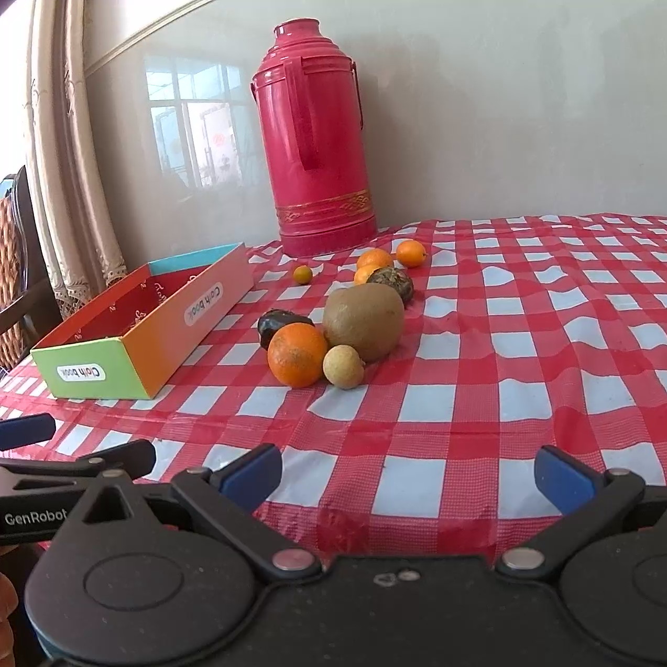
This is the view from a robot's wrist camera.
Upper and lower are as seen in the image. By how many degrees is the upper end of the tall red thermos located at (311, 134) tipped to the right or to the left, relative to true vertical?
0°.
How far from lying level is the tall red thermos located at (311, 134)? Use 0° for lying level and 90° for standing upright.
90°.
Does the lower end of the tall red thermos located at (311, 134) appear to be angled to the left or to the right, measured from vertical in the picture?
Right.
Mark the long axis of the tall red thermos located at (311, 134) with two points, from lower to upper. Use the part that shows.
(333, 252) and (293, 18)
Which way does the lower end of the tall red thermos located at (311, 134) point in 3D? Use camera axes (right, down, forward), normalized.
x=0.22, y=0.87, z=0.44
